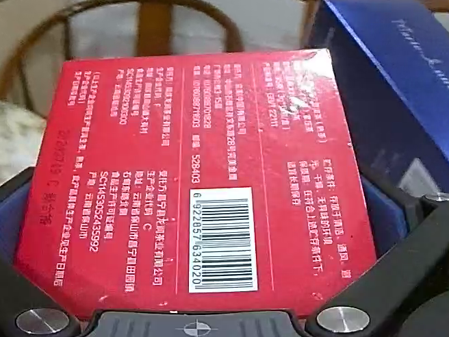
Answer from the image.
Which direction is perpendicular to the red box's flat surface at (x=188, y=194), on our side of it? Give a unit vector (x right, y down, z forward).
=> x=-0.03, y=-0.63, z=-0.77
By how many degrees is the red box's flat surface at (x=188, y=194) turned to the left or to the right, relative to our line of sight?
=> 6 degrees to the left
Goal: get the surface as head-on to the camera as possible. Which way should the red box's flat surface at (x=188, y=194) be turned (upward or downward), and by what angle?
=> Turn it 37 degrees downward
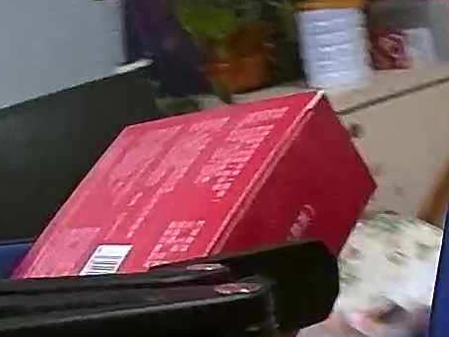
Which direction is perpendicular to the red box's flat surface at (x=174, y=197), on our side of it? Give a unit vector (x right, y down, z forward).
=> x=-0.53, y=-0.73, z=-0.43
